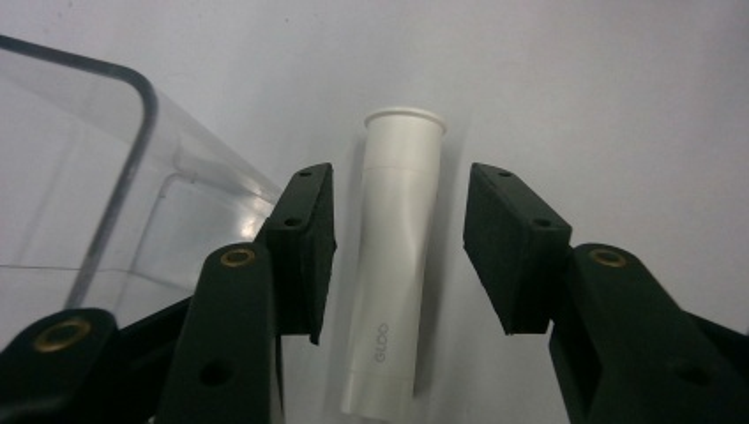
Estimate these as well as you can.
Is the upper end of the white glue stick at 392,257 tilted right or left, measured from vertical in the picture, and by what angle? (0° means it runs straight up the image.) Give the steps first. Ends: upper 407,107; lower 375,420
Result: Right by 6 degrees
